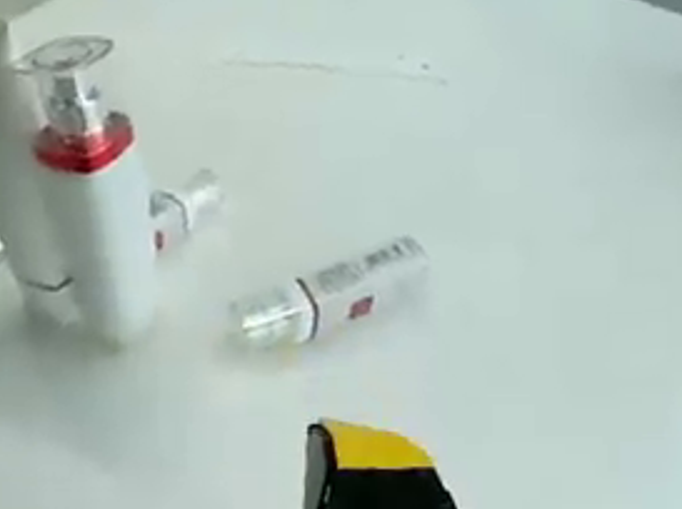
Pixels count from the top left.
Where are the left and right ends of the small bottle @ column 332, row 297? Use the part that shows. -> column 236, row 334 and column 425, row 254
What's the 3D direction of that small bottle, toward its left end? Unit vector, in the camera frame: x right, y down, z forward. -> x=-0.84, y=0.31, z=-0.44
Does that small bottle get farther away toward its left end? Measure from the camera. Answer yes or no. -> no
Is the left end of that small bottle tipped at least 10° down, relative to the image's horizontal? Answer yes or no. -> yes
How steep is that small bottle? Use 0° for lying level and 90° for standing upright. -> 2°
